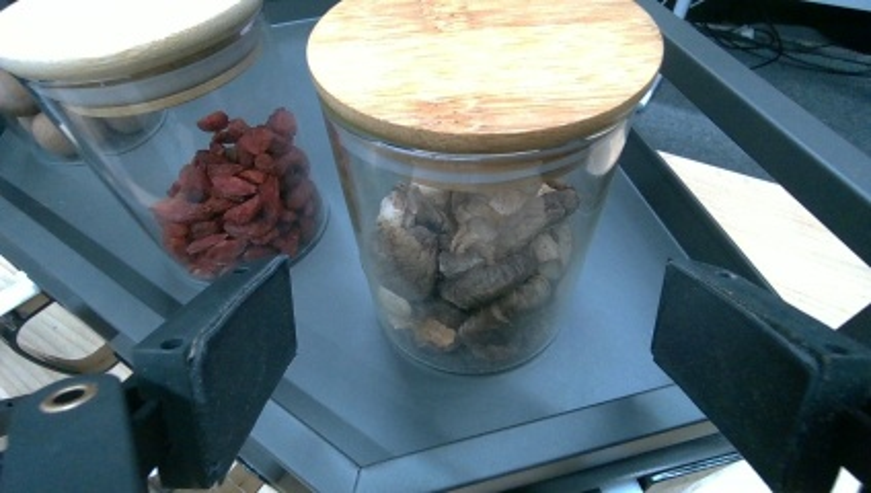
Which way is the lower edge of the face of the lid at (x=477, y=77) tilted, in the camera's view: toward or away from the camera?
toward

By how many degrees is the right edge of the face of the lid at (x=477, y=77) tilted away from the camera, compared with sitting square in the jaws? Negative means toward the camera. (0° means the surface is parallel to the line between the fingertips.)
-3

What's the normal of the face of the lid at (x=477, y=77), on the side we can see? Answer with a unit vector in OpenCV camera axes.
[-0.04, -0.62, -0.78]

